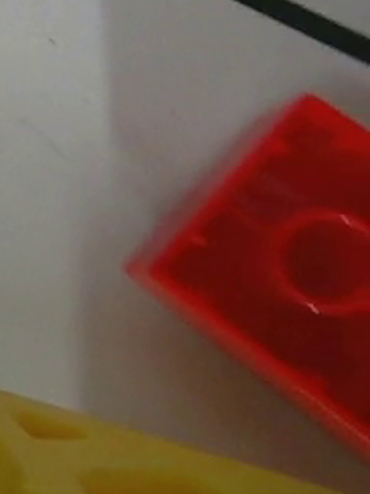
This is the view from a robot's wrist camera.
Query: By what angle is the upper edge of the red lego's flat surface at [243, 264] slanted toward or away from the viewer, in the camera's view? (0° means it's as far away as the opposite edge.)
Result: toward the viewer by 3 deg
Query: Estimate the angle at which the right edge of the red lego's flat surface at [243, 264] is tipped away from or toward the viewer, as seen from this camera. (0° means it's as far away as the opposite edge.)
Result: away from the viewer by 19 deg
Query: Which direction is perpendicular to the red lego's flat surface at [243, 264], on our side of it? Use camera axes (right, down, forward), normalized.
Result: x=0.27, y=0.03, z=-0.96
